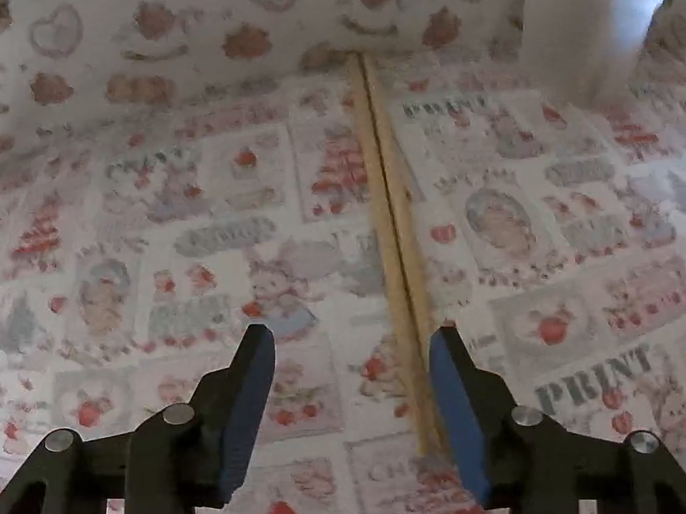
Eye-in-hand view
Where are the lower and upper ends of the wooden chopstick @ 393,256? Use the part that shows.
426,454 and 353,58

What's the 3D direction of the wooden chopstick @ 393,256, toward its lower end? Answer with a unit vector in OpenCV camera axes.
(0.08, 0.81, -0.58)

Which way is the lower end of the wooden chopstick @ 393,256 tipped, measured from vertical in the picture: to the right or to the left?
To the right.

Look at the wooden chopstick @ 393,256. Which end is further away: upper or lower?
The upper end.

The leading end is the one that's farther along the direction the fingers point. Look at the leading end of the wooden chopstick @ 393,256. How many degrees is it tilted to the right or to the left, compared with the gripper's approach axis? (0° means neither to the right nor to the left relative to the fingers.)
6 degrees to the left.

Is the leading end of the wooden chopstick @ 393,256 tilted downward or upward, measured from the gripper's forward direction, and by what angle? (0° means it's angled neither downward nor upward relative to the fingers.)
35 degrees upward.

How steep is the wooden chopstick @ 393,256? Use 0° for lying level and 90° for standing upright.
0 degrees.

